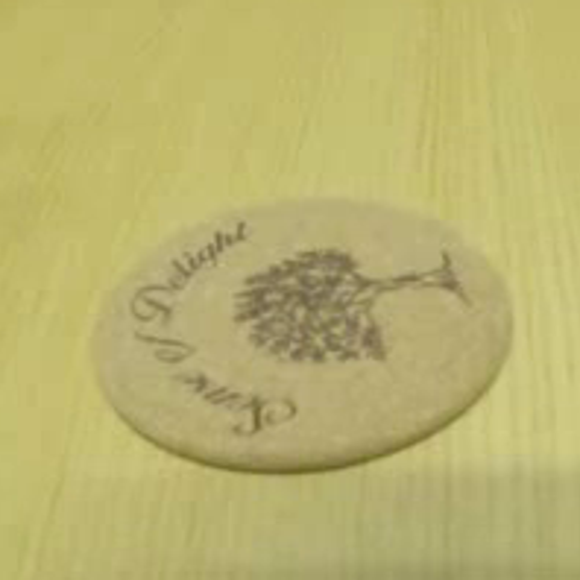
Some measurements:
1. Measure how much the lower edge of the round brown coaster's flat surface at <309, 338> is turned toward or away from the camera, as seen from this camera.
42° toward the camera
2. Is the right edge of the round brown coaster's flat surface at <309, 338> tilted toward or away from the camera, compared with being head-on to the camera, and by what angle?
6° toward the camera
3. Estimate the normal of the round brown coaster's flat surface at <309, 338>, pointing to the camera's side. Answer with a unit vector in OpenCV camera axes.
(-0.09, -0.71, -0.70)
